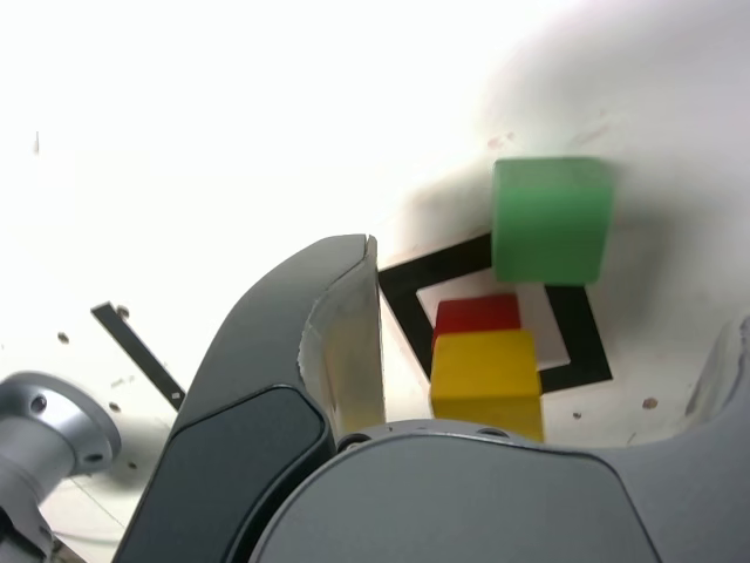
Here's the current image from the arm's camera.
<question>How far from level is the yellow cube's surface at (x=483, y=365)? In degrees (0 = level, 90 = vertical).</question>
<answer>90 degrees</answer>
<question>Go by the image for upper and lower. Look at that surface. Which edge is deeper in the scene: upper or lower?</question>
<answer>Upper</answer>
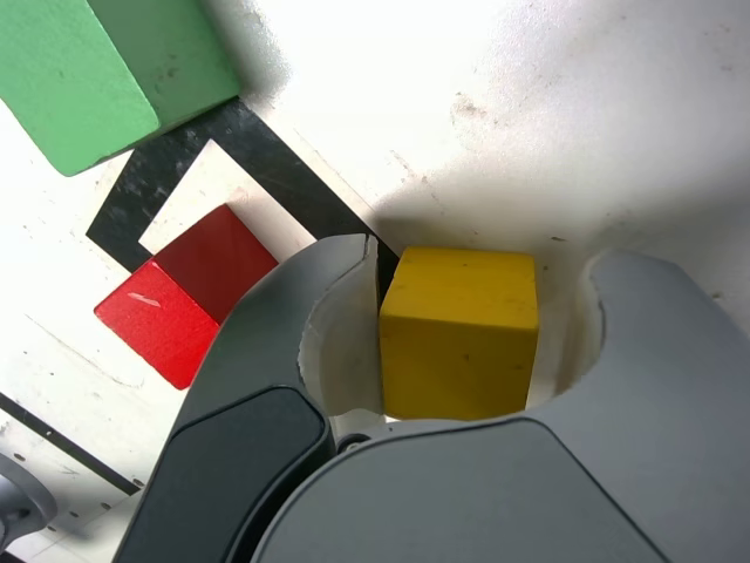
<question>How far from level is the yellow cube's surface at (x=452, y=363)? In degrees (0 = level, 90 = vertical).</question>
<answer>7 degrees</answer>
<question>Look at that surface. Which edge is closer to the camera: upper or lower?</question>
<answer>Upper</answer>
